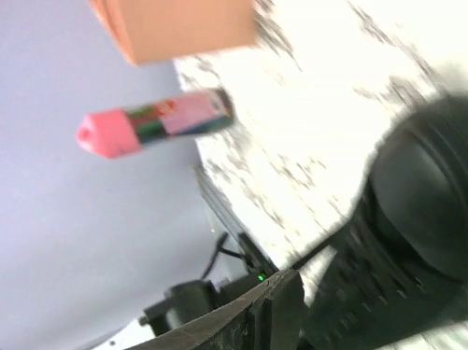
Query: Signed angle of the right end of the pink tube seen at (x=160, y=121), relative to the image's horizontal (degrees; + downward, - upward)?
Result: -14
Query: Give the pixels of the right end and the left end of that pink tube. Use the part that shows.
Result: (x=232, y=104) and (x=77, y=141)
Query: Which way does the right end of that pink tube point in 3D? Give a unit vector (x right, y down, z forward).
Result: x=0.91, y=-0.34, z=0.22
